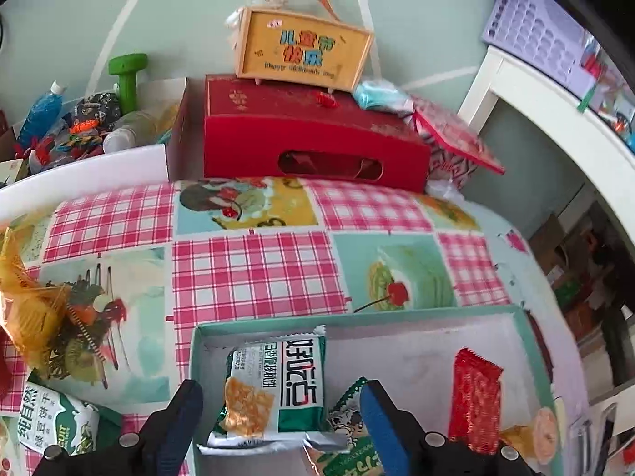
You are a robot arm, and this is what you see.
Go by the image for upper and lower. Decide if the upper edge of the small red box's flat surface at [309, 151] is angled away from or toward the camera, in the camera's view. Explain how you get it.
Normal (right, down, forward): x=0.36, y=0.42, z=-0.83
Result: Toward

